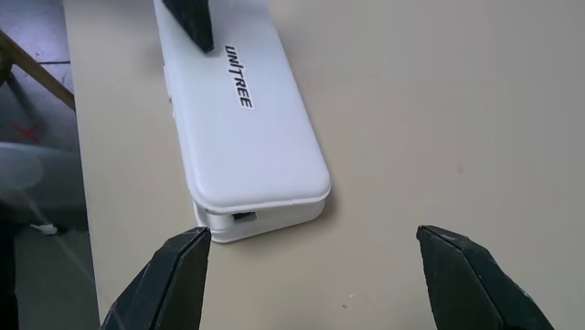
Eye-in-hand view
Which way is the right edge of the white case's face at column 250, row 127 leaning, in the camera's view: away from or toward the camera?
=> Away.
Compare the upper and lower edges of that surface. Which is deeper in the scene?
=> Upper.
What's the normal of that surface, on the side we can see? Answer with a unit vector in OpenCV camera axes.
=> (0.31, -0.56, -0.77)
